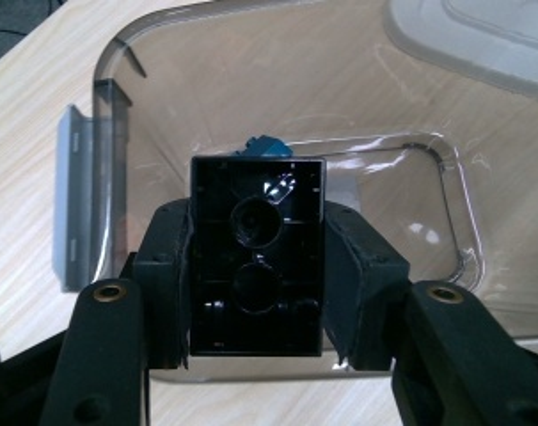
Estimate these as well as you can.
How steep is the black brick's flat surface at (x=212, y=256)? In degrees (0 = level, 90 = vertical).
13 deg.
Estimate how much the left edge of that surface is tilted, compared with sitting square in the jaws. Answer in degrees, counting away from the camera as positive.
2
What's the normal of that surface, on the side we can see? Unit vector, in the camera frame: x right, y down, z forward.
(0.10, -0.04, -0.99)
